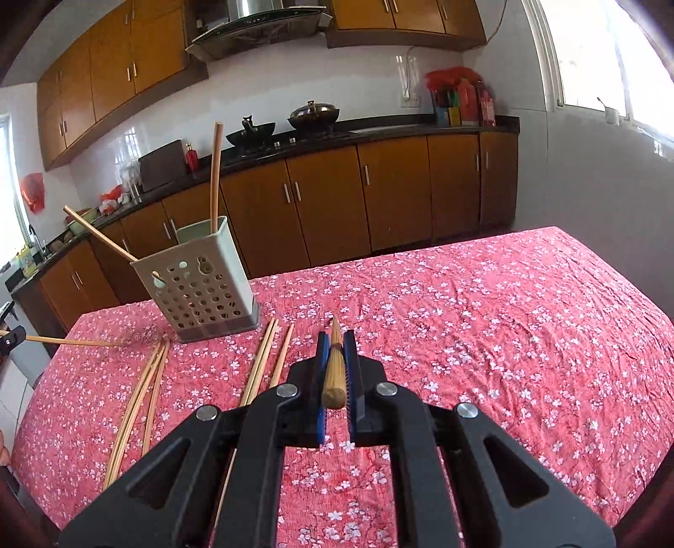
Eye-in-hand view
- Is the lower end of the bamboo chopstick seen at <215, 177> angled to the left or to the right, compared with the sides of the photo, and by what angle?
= 3° left
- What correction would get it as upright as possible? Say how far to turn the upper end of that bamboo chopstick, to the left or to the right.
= turn it 18° left
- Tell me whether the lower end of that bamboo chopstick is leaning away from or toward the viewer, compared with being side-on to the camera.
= away
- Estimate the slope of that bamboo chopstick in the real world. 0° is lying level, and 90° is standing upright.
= 61°
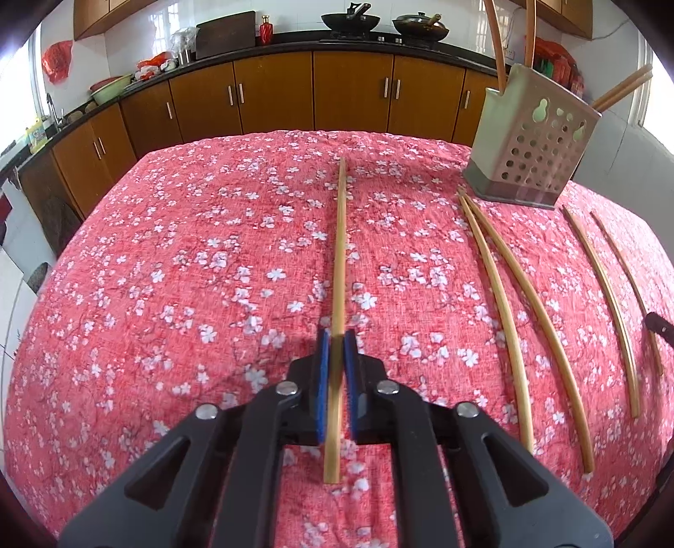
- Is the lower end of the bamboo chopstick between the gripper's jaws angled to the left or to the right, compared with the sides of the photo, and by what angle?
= 2° left
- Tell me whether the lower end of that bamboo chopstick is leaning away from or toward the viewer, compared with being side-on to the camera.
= toward
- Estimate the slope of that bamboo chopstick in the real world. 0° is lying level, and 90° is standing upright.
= 0°
